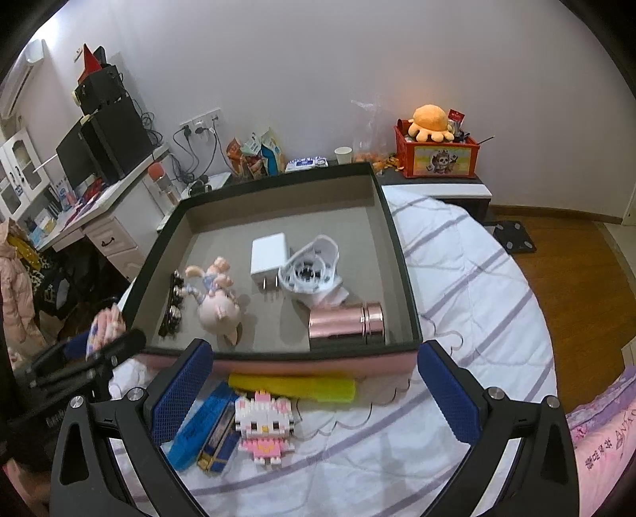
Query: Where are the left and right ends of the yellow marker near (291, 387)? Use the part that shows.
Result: (228, 378) and (355, 391)
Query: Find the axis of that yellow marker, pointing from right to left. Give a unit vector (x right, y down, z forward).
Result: (-0.98, 0.03, 0.18)
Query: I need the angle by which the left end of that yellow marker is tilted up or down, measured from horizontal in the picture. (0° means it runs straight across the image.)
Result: 6° up.
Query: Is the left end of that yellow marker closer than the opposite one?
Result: No.
